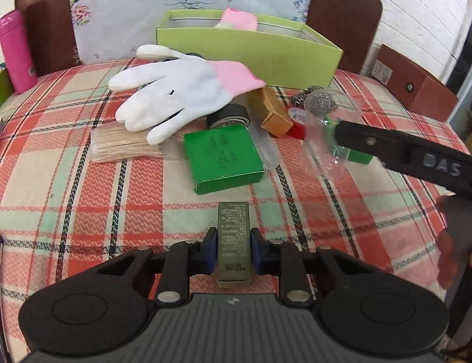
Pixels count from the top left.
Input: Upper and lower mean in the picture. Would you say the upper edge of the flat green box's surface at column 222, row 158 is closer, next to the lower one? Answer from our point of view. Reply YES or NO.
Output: NO
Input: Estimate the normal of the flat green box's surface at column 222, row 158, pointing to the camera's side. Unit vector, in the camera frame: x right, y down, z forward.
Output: (0.12, -0.53, -0.84)
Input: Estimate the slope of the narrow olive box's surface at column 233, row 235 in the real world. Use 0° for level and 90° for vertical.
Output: 9°.
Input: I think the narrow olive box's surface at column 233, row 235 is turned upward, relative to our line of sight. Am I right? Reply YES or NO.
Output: YES
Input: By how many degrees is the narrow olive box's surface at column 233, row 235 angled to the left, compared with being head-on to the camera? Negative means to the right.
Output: 1
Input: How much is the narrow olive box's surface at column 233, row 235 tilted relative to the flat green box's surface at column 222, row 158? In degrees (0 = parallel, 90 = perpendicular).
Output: 10°.
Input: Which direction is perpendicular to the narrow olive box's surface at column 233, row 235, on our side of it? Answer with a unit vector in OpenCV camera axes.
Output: (-0.01, -0.64, -0.77)
